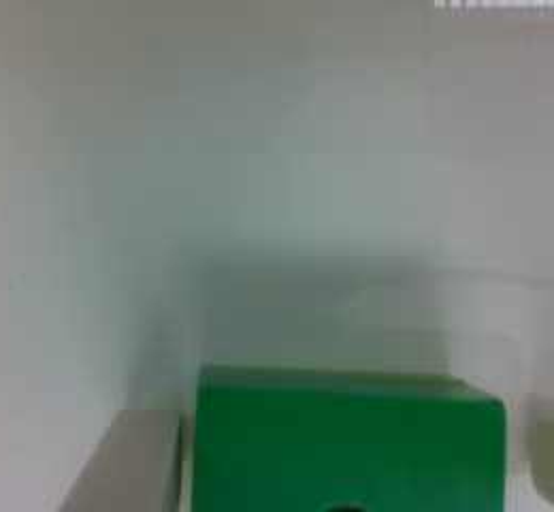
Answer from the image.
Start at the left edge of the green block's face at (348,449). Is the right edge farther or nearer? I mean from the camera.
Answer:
Farther
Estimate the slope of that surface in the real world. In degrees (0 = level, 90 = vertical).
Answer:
2°
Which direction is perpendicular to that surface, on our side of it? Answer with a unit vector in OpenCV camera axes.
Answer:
(0.10, -0.06, -0.99)
